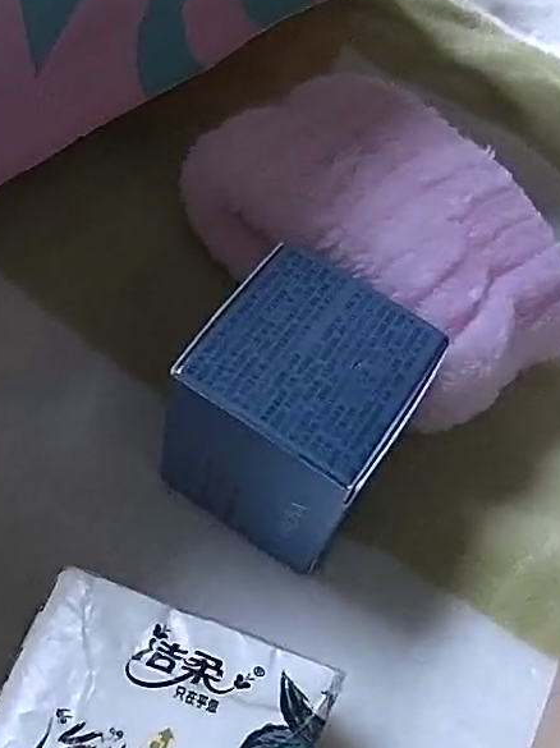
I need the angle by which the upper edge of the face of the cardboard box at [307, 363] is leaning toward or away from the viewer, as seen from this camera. 34° away from the viewer
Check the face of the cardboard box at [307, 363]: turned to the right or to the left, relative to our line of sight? to the right
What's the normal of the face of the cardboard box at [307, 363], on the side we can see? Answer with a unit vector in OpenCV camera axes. x=0.19, y=-0.53, z=-0.83
